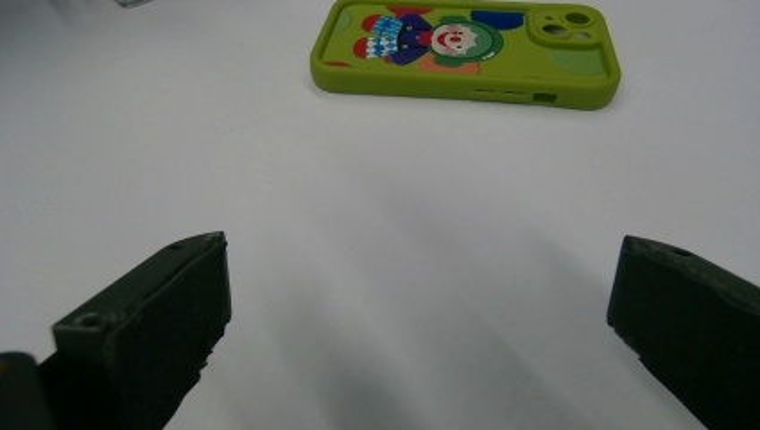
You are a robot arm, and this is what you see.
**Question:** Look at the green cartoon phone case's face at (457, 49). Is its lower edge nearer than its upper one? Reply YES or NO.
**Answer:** YES

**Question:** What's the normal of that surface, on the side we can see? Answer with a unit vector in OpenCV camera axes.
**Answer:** x=-0.05, y=-0.57, z=-0.82

